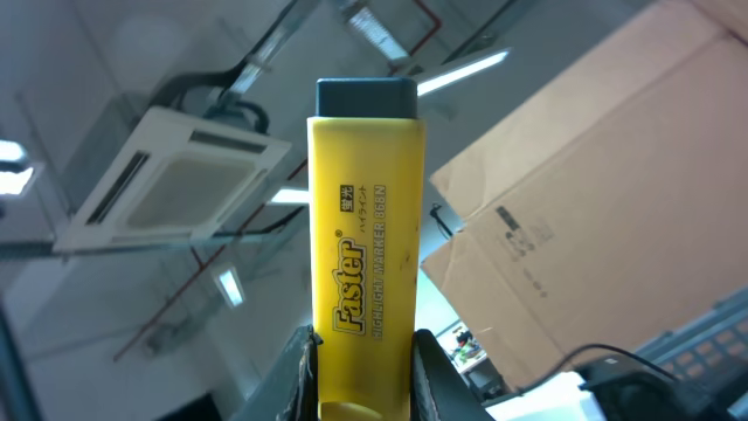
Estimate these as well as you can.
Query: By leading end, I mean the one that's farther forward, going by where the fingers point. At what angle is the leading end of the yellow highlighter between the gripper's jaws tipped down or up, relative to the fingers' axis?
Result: 73° up
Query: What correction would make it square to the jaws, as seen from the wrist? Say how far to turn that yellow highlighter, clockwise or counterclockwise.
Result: Turn it 1° clockwise
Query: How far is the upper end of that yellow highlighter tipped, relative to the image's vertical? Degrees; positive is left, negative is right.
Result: 1
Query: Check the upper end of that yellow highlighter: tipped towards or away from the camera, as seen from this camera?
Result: Towards
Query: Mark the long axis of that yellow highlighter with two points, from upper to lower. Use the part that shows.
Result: column 363, row 78 and column 370, row 420
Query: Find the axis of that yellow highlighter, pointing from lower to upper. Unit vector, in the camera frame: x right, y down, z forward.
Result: (-0.02, -0.99, -0.14)
